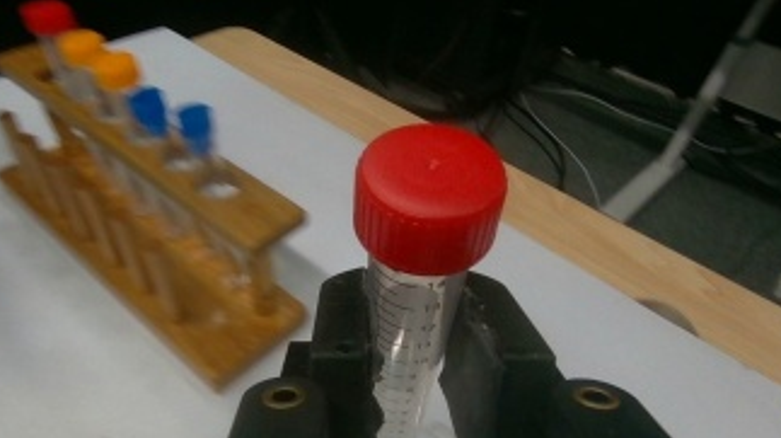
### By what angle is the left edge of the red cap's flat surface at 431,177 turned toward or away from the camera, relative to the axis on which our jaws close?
away from the camera by 3°

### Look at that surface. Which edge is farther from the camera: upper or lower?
the upper edge

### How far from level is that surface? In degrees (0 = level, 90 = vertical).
7°

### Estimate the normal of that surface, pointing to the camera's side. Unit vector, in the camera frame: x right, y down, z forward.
[0.01, -0.71, -0.70]

